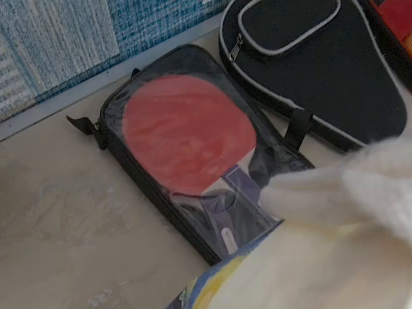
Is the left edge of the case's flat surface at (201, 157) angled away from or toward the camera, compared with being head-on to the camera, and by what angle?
Toward the camera by 2°.
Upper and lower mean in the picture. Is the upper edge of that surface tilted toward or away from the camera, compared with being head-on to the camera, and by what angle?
Away from the camera by 34°.
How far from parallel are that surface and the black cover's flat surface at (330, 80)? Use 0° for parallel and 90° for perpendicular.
3°.
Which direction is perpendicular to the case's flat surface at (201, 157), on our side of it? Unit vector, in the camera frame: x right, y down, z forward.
x=0.04, y=-0.56, z=-0.83
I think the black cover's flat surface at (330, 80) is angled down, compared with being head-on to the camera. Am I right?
No.
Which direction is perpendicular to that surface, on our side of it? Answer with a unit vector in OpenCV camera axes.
x=0.00, y=-0.53, z=-0.85
